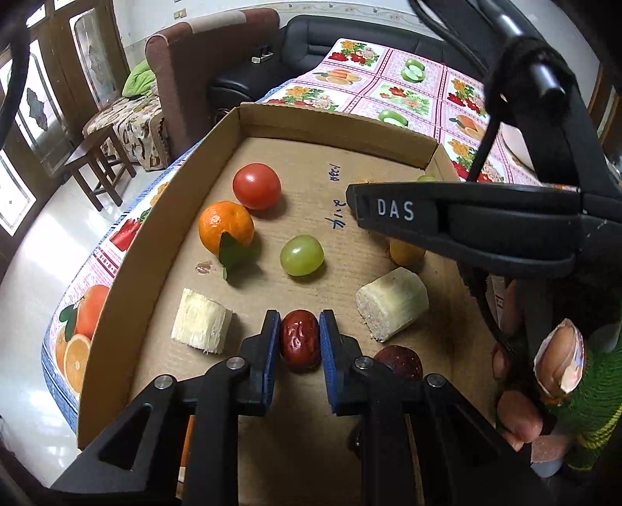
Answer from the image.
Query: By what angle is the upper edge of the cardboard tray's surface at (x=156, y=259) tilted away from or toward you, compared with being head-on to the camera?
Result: Toward me by 5°.
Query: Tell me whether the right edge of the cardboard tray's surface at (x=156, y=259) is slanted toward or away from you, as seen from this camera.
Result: Away from me.
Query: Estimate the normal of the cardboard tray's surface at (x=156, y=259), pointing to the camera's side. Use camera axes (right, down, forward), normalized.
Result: (0.98, 0.06, -0.20)
